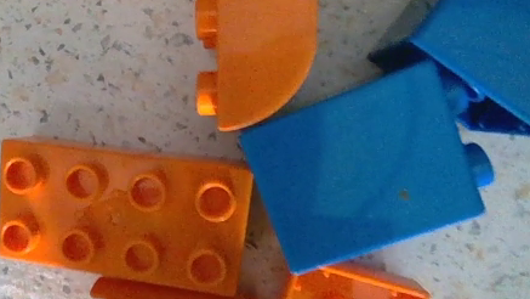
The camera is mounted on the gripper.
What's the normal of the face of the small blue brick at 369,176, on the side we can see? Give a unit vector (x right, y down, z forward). [0.04, 0.08, -1.00]
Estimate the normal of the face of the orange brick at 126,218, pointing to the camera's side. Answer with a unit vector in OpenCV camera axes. [0.03, 0.04, -1.00]
